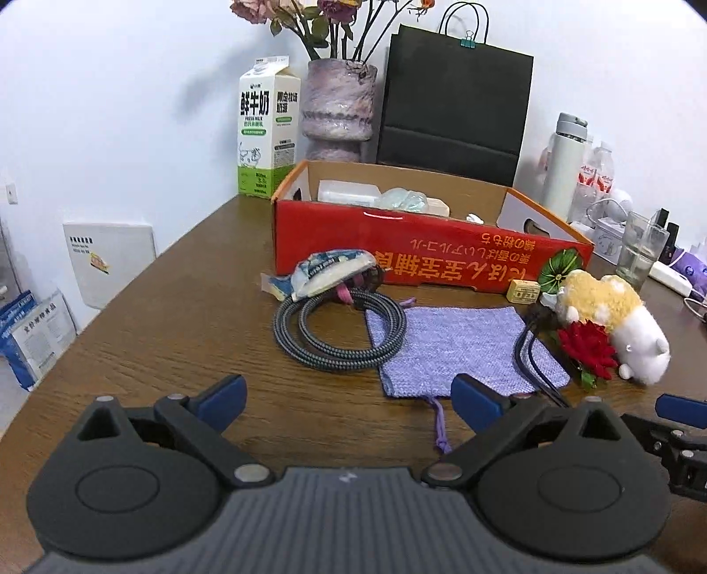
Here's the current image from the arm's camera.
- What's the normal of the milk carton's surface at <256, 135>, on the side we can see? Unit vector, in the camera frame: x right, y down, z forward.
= x=-0.39, y=0.43, z=-0.81
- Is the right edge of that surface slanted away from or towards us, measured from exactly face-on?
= towards
